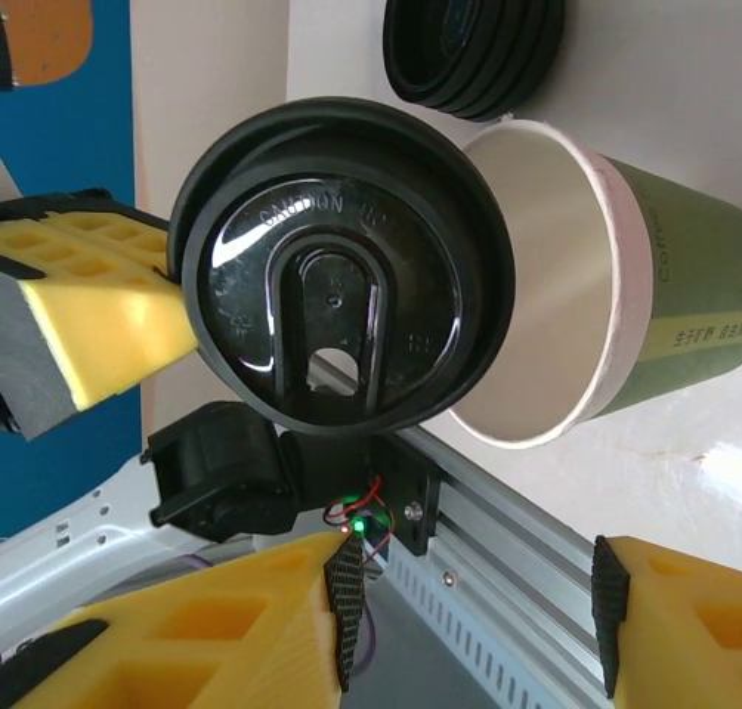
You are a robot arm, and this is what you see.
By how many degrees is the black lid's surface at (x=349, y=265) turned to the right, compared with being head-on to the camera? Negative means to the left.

-12

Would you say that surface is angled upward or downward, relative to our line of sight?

Down.

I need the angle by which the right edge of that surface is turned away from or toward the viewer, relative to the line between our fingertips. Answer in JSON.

{"direction": "none", "degrees": 0}

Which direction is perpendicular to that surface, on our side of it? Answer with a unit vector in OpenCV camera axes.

[-0.16, 0.41, -0.90]

